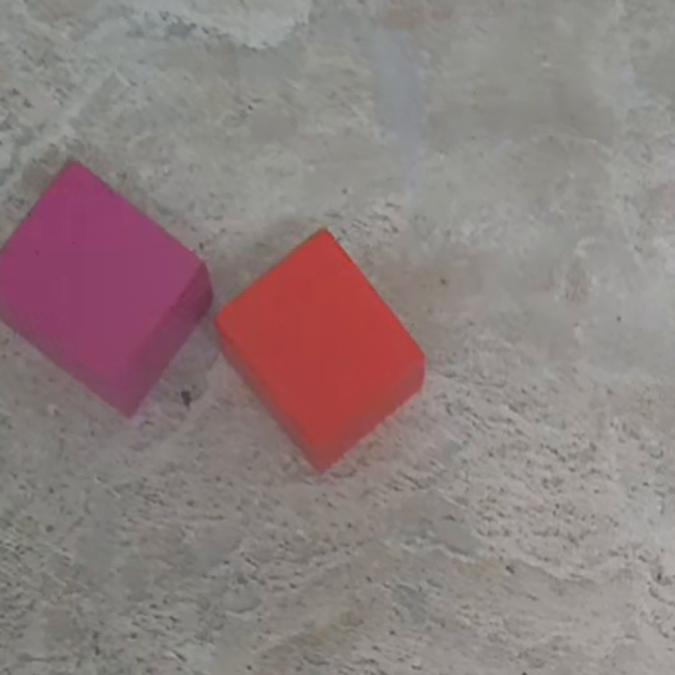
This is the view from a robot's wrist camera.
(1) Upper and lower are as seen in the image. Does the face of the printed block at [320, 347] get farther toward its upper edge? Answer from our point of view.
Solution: Yes.
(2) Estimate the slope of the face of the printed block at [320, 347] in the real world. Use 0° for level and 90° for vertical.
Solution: 1 degree.
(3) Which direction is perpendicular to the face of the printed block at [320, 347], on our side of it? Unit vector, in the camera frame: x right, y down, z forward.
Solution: [0.00, -0.40, -0.92]
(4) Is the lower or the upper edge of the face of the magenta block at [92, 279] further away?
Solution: Upper.
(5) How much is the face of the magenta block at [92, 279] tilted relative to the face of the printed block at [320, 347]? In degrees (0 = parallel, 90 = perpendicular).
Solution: 1 degree.
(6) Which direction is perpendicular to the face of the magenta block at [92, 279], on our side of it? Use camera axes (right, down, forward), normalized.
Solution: [-0.01, -0.40, -0.91]
